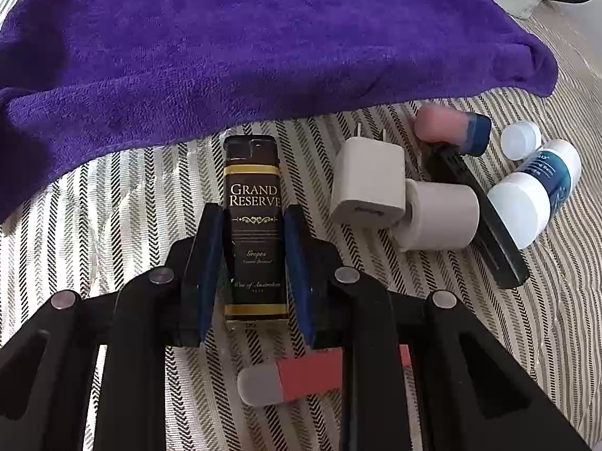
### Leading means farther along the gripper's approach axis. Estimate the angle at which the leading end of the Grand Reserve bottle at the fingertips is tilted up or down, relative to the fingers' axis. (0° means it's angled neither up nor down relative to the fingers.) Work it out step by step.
Ends: upper (249, 134); lower (258, 321)
Axis, lower to upper (right, down, forward): x=-0.11, y=-0.95, z=0.28
Fingers: x=-0.15, y=-0.53, z=0.84
Result: 41 degrees up

